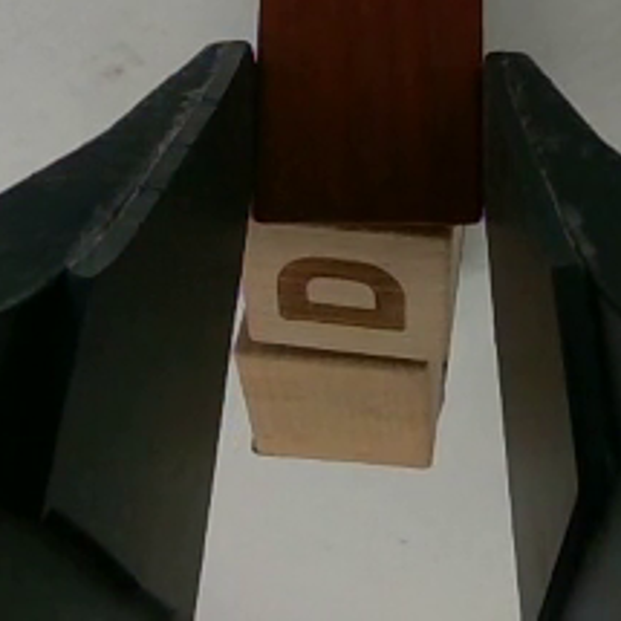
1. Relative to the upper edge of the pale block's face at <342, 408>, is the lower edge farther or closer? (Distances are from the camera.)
Farther.
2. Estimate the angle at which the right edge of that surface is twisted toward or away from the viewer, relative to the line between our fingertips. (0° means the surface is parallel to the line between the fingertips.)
Toward the viewer by 7 degrees.
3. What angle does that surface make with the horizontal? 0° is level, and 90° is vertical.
1 degree.
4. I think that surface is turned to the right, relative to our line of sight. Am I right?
Nope.
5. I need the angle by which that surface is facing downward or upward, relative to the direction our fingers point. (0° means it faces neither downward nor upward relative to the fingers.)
Upward by 13 degrees.
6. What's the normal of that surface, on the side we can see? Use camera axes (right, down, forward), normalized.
[-0.19, 0.82, -0.54]
